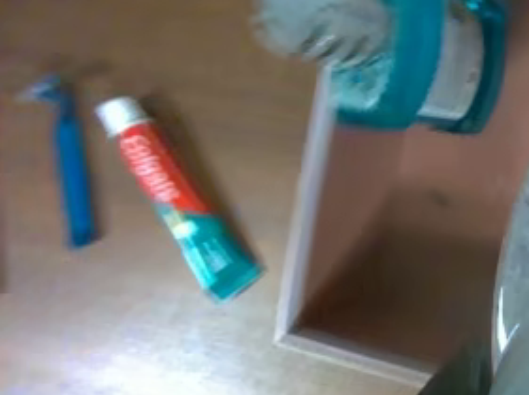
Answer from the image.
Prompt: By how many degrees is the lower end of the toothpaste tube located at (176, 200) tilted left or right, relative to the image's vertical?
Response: 32 degrees right.

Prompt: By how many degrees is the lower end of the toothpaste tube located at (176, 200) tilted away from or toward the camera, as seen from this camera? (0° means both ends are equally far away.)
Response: 15 degrees toward.

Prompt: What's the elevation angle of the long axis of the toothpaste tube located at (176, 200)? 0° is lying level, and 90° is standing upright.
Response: 5 degrees.

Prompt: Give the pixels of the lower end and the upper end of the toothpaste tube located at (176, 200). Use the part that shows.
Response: (236, 293) and (112, 99)

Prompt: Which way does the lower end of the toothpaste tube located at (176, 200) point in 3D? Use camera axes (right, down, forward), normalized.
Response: (0.49, 0.85, -0.20)

